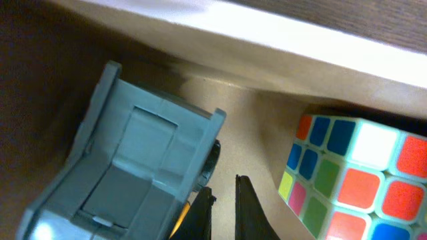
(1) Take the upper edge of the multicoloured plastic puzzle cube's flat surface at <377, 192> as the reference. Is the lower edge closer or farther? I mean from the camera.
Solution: Farther
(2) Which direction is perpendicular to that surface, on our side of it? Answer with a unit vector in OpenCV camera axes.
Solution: x=0.02, y=0.07, z=-1.00
